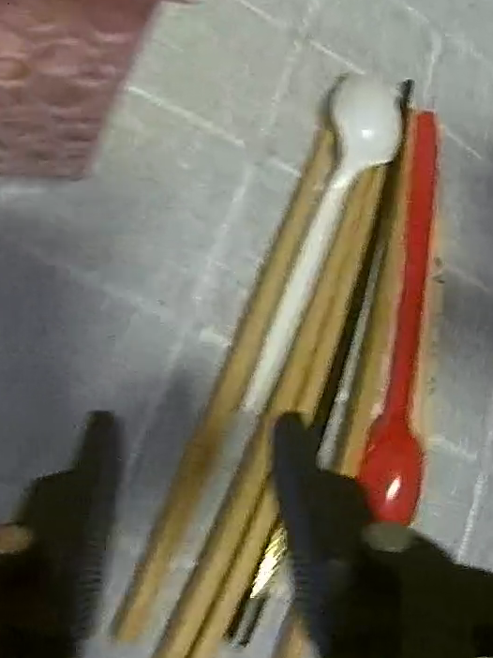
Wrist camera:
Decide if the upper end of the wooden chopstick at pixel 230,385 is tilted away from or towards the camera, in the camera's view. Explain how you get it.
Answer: Ends: upper 331,124; lower 118,640
Axis, lower to upper (right, down, forward): x=0.35, y=-0.86, z=0.36
Result: Away.
